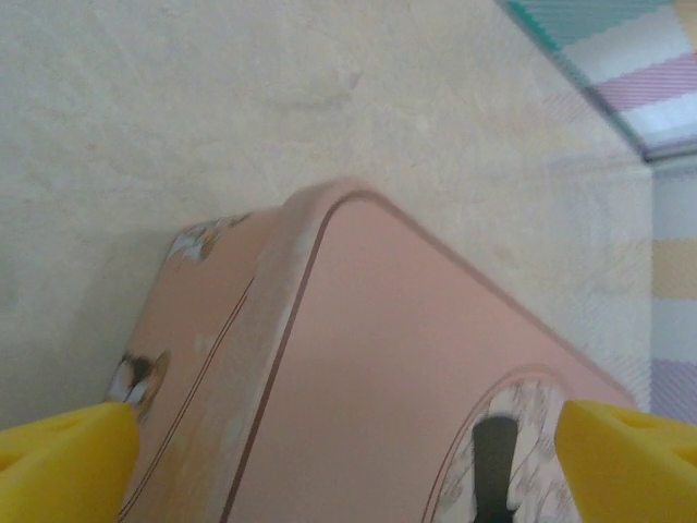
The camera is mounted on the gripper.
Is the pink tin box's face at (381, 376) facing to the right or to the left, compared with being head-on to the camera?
right
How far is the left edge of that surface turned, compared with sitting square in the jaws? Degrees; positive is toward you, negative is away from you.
41
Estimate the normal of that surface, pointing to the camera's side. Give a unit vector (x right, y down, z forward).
(0.67, -0.03, -0.75)
